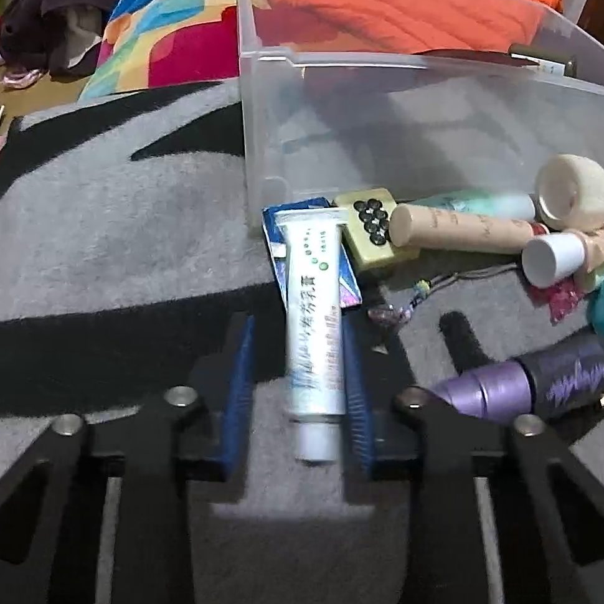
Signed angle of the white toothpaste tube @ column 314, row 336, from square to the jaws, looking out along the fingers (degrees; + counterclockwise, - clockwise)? 2
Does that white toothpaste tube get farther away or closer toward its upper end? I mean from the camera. farther away
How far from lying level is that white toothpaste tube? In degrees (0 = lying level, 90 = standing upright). 13 degrees
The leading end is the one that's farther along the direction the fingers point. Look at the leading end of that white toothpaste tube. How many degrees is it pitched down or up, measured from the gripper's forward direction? 48 degrees up
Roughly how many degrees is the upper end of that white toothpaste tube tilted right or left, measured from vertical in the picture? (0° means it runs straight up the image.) 2 degrees left
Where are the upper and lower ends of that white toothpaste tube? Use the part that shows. column 310, row 208 and column 318, row 463
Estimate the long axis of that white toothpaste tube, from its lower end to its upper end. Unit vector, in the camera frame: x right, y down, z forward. [-0.02, -0.96, 0.27]
